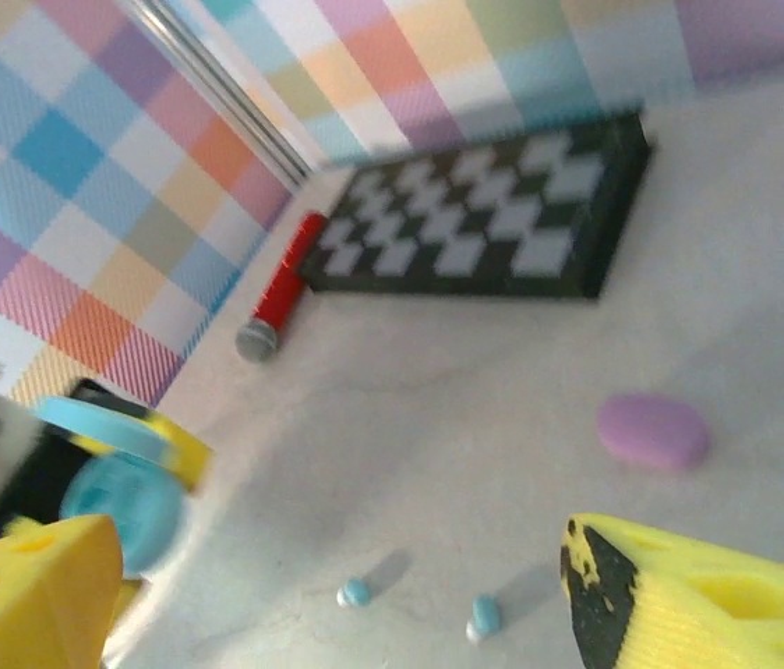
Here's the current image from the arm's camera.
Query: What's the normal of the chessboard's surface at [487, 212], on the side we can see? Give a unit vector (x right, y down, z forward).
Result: [-0.54, -0.54, -0.64]
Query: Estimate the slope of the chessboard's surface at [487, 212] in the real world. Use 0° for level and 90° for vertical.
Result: 1°.
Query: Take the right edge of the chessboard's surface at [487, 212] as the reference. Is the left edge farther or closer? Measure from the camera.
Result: Farther.
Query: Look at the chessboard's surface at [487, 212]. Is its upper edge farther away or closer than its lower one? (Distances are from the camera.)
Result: Farther away.
